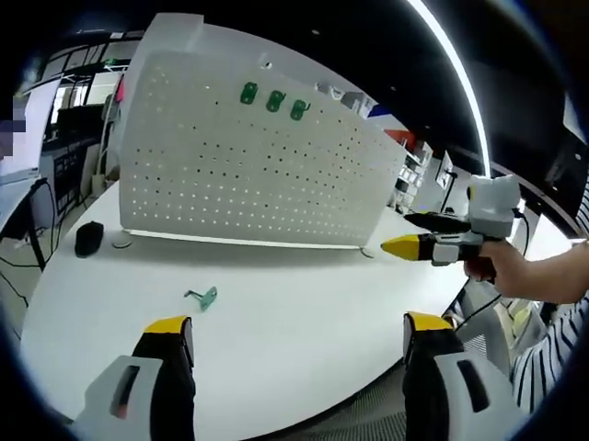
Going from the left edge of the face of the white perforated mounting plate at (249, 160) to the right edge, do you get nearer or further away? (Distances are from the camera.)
further away

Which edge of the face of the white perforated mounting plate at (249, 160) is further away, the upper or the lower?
the lower edge

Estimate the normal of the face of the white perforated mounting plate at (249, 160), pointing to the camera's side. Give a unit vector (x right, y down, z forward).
x=0.40, y=0.46, z=-0.79

